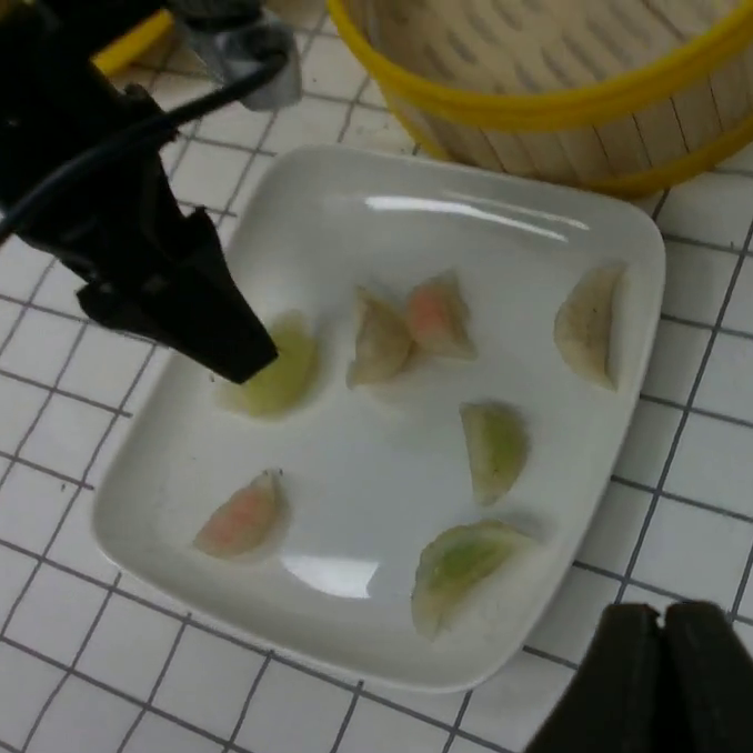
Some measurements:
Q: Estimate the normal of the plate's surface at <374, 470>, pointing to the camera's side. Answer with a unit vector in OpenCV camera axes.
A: [-0.46, -0.39, -0.80]
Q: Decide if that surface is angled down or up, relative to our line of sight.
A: Up.
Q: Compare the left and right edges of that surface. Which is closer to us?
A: The right edge.
